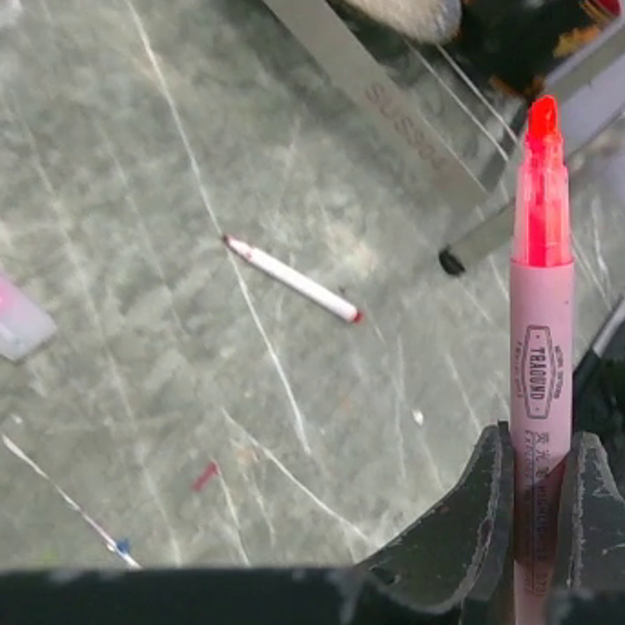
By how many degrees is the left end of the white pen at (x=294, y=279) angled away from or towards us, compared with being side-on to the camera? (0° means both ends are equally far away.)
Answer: Towards us by 14 degrees
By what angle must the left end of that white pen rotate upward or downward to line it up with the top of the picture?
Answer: Turn it downward by 31 degrees
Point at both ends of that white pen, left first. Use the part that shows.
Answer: (x=223, y=237) and (x=360, y=319)
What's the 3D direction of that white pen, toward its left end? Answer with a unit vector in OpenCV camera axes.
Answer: (-0.82, -0.50, -0.28)
